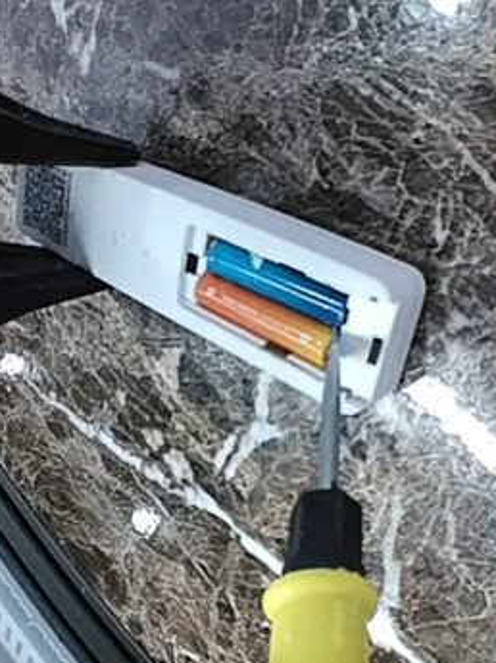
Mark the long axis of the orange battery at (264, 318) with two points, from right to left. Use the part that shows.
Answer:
(331, 351) and (196, 285)
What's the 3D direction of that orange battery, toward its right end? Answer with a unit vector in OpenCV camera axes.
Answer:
[0.77, 0.39, -0.51]
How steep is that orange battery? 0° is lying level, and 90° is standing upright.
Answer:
2°.
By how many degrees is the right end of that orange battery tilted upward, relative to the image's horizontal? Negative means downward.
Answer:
-26
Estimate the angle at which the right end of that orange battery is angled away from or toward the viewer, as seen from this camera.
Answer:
30° toward the viewer.
